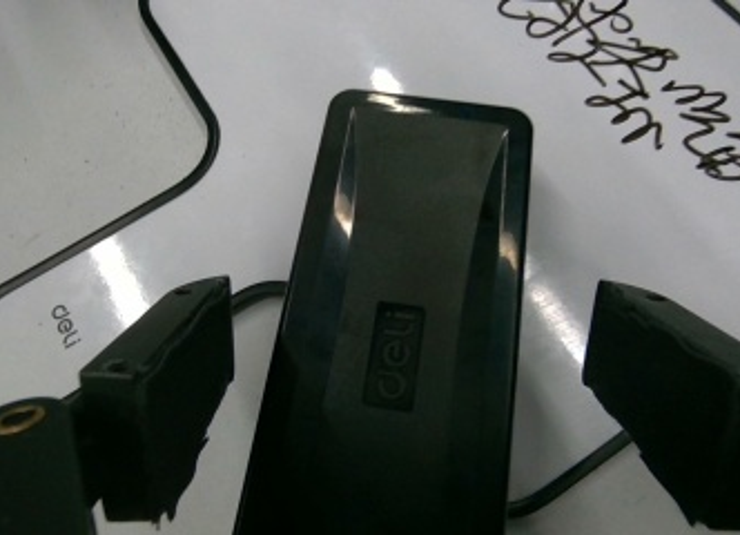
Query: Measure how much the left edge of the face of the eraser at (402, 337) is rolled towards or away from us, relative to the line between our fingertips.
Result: 3° away
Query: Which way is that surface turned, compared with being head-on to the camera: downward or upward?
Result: up
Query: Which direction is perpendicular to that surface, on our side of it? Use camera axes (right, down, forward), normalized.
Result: x=-0.03, y=-0.32, z=-0.95
